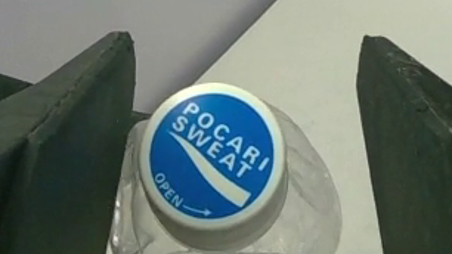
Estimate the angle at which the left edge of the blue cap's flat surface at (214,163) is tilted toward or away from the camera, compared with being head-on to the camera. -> 1 deg toward
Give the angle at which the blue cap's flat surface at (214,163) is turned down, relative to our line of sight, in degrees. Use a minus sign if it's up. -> -8
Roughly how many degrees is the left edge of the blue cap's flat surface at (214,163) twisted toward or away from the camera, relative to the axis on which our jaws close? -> 4 deg toward
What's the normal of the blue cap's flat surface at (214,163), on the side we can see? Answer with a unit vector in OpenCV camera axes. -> [0.04, -0.19, -0.98]
